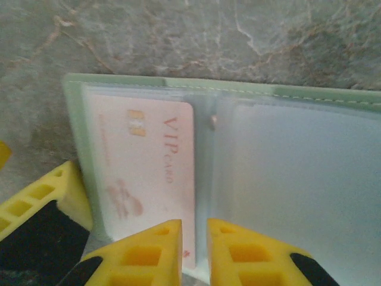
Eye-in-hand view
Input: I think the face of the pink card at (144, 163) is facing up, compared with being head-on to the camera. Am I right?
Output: no
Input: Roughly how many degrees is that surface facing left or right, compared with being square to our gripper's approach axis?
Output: 27 deg left
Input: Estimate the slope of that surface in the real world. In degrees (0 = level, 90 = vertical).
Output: 0 deg
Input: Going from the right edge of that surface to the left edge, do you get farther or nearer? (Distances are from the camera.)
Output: farther
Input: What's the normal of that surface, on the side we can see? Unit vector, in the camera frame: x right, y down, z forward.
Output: [-0.46, 0.30, -0.83]
